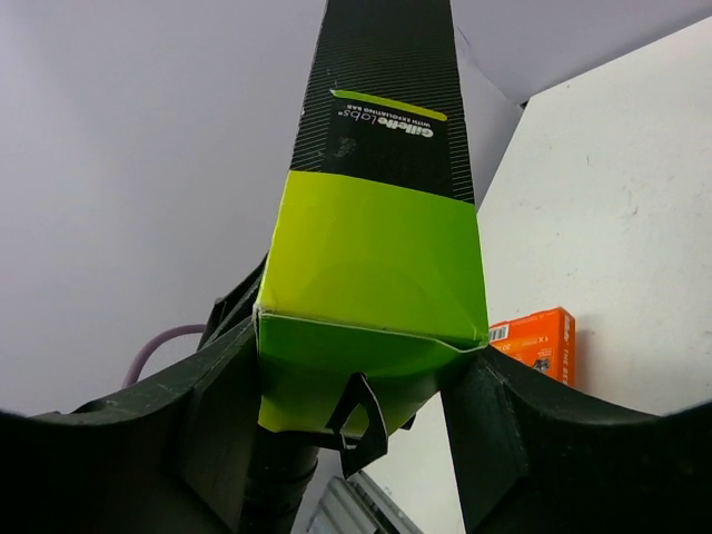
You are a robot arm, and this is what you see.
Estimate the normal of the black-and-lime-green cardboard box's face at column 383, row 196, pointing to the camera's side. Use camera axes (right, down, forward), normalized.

(0.15, -0.51, -0.85)

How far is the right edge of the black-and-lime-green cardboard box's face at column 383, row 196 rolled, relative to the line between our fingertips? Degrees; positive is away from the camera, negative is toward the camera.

8

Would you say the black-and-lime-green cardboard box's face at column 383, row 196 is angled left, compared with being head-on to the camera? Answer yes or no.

no

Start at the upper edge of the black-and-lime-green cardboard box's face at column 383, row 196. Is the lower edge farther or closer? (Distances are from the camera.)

closer

